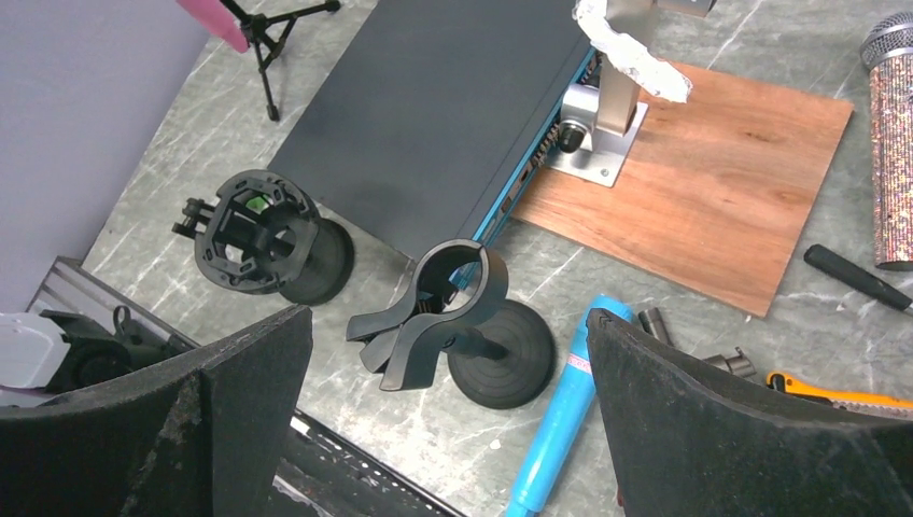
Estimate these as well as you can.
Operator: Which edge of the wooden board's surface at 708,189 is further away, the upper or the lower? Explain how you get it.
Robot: Normal (right, down, forward): [-0.31, -0.25, -0.92]
Result: upper
